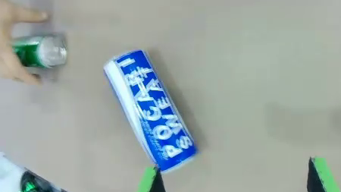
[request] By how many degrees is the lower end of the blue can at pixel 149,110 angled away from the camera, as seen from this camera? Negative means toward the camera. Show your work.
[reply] Ends: lower 180,165; upper 122,53
Axis, upper to lower (right, down, forward): [0.46, 0.89, -0.08]
Result: -4
